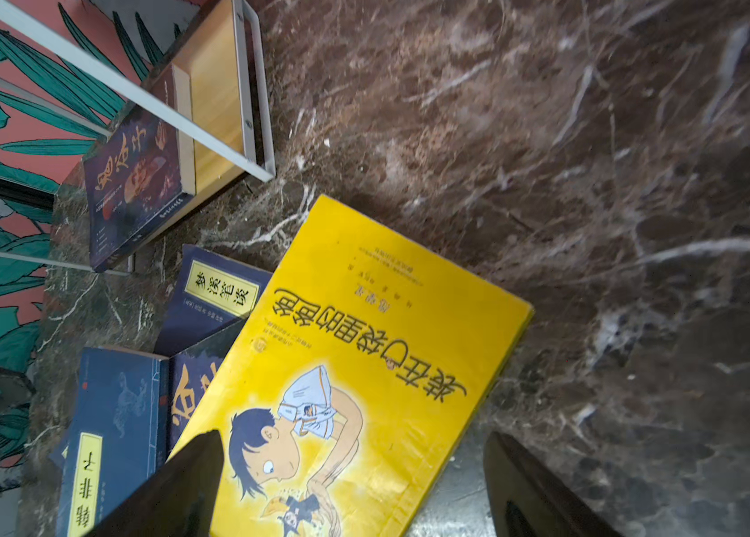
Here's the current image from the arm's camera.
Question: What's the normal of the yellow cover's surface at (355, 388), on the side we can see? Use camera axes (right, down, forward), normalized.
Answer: (-0.25, -0.22, -0.94)

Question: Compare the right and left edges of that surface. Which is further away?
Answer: Left.

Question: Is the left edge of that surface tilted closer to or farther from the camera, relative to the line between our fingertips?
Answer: Farther.

